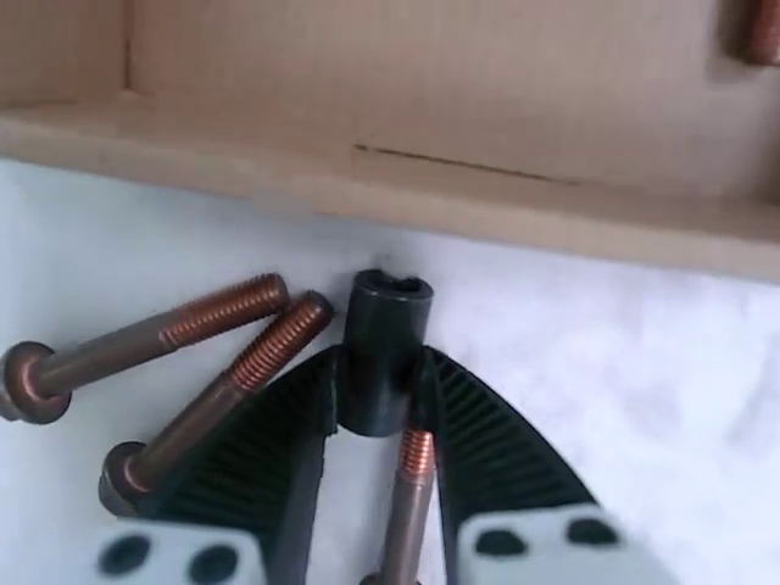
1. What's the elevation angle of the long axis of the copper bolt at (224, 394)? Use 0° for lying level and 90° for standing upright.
3°
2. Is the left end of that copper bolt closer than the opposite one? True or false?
false
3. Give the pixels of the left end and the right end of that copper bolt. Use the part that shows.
(103, 505) and (326, 300)
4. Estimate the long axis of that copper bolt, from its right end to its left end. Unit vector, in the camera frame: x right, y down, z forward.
[-0.72, 0.65, 0.23]
